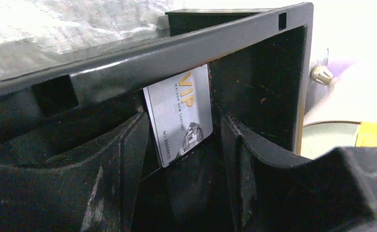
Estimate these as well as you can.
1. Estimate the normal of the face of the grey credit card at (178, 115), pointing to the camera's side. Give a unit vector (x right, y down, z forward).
(0.66, 0.34, -0.67)
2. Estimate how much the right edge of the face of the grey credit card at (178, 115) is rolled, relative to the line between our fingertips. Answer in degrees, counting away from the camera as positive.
42
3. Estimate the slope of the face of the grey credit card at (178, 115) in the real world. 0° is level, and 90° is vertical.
2°.
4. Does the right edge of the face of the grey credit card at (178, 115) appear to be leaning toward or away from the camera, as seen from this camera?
Away.
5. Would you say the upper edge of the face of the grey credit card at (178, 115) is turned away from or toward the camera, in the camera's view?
Toward.
